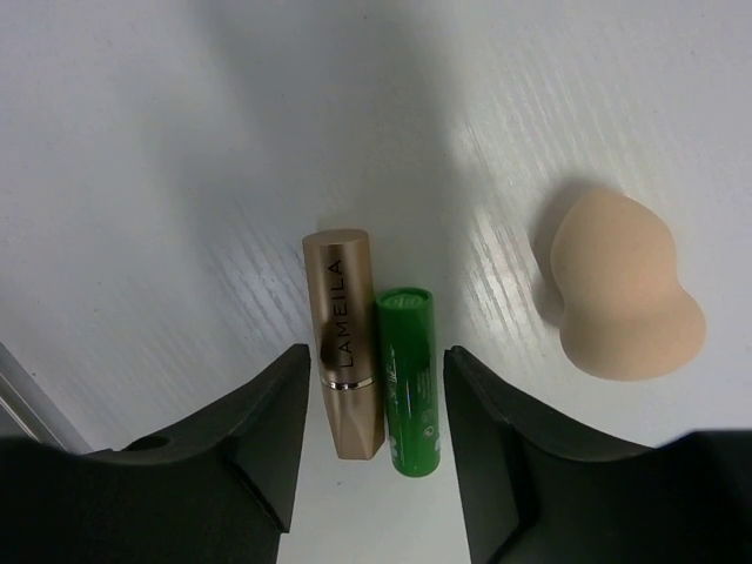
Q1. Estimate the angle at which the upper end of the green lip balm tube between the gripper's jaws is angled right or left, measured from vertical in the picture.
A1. 6 degrees left

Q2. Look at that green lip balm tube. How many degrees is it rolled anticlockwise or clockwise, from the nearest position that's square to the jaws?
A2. 7 degrees anticlockwise

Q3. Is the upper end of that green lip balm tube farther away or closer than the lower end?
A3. closer

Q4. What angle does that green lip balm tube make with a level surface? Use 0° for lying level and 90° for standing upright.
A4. 1 degree

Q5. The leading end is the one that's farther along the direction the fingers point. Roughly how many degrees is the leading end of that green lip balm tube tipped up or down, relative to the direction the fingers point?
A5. 60 degrees up

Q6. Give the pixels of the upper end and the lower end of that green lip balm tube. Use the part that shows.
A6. (400,288) and (421,476)

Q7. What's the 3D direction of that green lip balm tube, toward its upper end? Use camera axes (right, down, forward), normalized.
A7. [-0.12, -0.95, -0.30]

